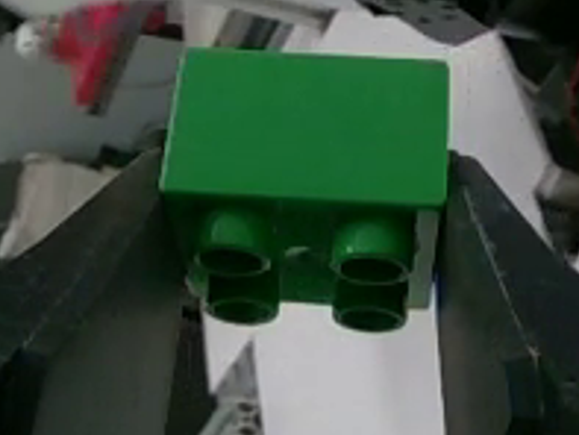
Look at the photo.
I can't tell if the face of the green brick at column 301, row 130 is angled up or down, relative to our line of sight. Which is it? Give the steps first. Normal (right, down, forward): (-0.07, -0.29, -0.96)
Result: up
